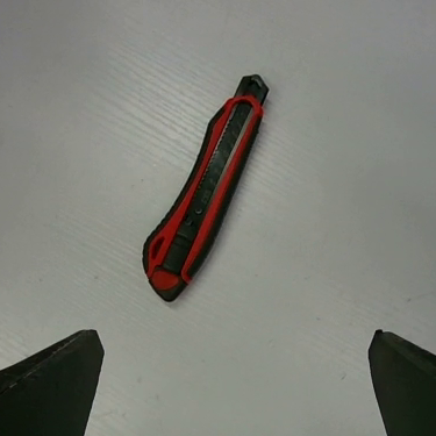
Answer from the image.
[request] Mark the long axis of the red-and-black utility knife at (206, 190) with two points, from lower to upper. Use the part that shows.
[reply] (158, 297) and (259, 76)
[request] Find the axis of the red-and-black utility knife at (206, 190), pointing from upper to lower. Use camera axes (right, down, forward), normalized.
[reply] (-0.41, 0.90, -0.13)
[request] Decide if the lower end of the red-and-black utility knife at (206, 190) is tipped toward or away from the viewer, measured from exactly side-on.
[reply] toward the viewer
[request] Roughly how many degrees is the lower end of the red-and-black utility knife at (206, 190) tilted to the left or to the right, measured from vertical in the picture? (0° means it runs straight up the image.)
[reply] 25 deg to the left
